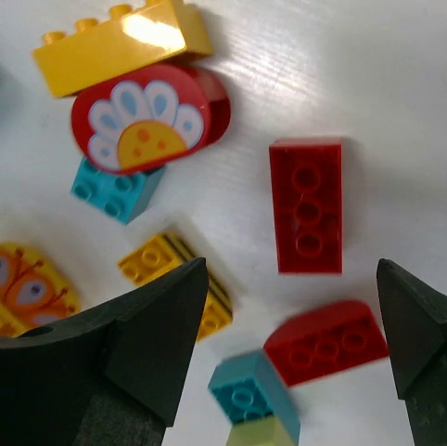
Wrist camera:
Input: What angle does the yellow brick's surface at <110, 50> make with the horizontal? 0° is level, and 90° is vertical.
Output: 3 degrees
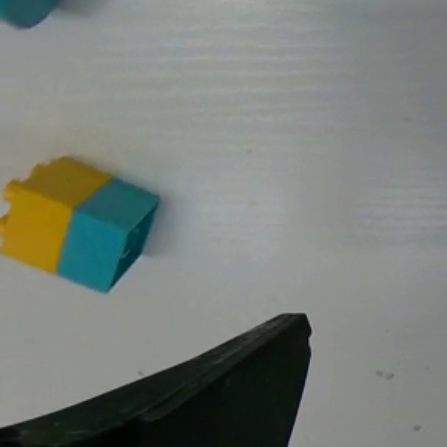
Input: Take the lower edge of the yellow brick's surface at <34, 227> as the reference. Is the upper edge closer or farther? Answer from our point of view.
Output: closer
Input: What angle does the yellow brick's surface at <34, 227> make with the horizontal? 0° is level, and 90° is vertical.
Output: 2 degrees
